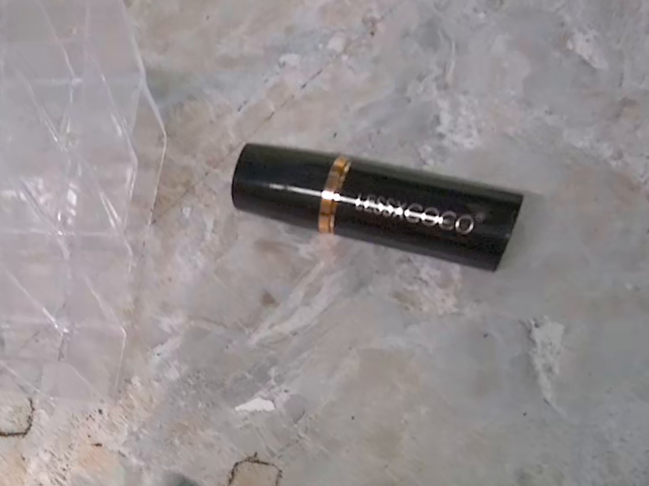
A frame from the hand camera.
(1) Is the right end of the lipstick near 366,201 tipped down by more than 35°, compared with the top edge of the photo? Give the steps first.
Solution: Ends: right 511,236; left 234,170
Result: nope
